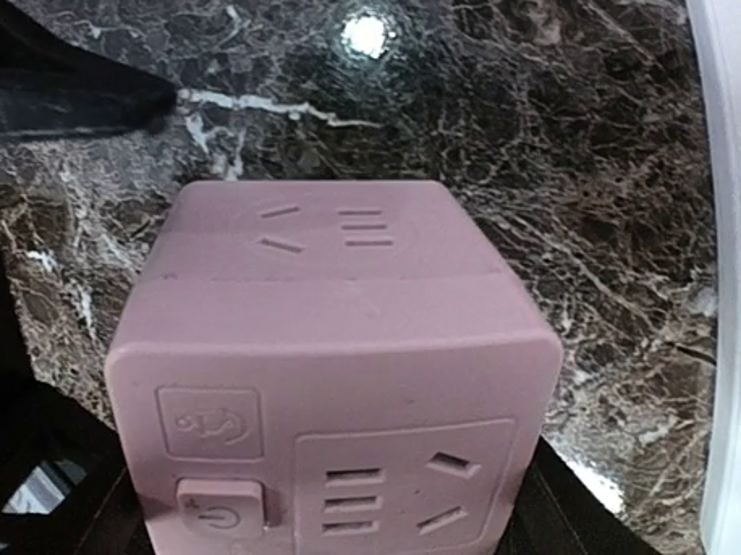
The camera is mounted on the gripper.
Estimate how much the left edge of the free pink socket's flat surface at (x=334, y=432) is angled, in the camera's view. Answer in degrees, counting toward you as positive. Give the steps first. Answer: Normal (right, down, forward): [0.16, 0.44, -0.88]
Result: 7
